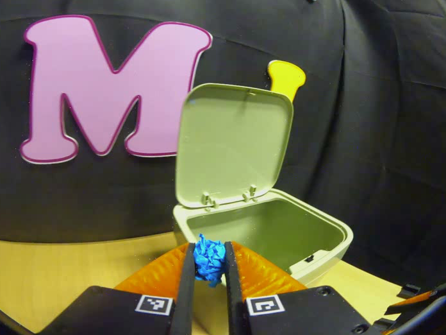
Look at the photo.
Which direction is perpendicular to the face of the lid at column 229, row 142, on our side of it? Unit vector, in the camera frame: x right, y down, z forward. [0.51, 0.36, -0.78]
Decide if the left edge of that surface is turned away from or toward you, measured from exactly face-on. Toward.
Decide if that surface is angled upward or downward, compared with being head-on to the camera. Down.
